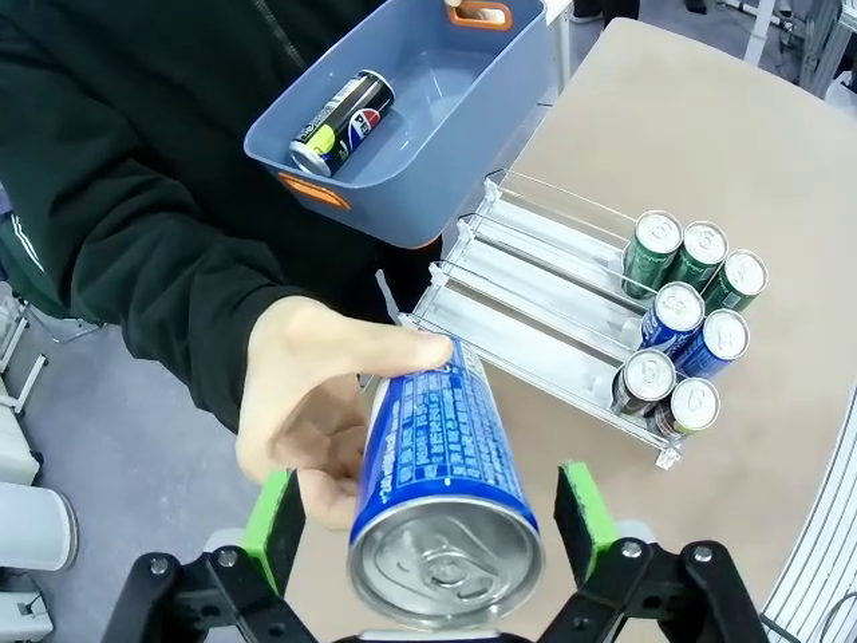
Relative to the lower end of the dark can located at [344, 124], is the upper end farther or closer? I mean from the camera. farther
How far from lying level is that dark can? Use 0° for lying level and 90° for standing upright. 2°
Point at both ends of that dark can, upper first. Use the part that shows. [386, 80] and [303, 169]
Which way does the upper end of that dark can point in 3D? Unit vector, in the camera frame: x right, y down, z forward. x=0.57, y=-0.80, z=0.20
